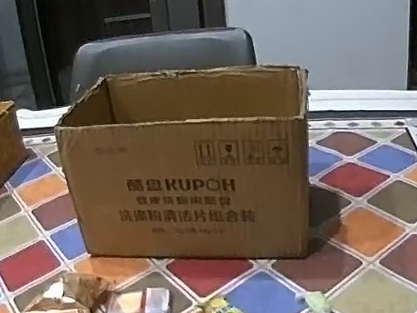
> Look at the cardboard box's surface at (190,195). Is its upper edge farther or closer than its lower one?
closer
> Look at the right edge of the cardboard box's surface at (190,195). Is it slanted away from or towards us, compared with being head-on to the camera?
towards
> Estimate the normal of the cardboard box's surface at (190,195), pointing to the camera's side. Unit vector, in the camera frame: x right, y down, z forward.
x=-0.17, y=0.48, z=-0.86
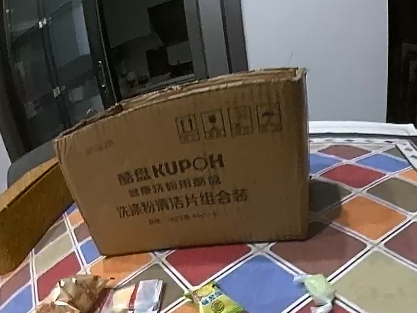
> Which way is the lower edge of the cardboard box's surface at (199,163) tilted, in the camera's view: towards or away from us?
away
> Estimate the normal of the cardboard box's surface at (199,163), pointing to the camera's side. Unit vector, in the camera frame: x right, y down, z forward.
x=-0.26, y=0.37, z=-0.89
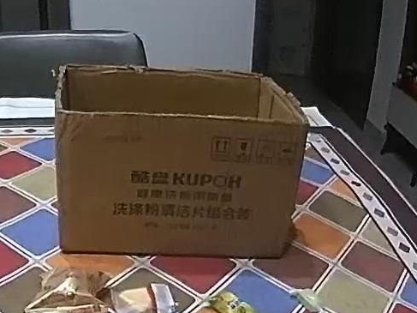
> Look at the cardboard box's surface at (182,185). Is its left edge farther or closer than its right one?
closer
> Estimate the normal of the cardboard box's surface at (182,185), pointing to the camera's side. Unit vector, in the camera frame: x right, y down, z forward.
x=0.17, y=0.45, z=-0.88
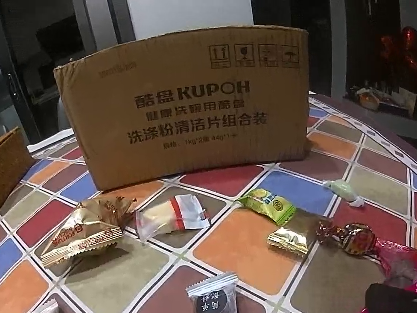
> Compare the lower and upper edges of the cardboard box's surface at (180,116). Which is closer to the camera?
upper
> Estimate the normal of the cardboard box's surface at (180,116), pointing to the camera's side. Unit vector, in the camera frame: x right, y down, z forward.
x=0.14, y=0.43, z=-0.89
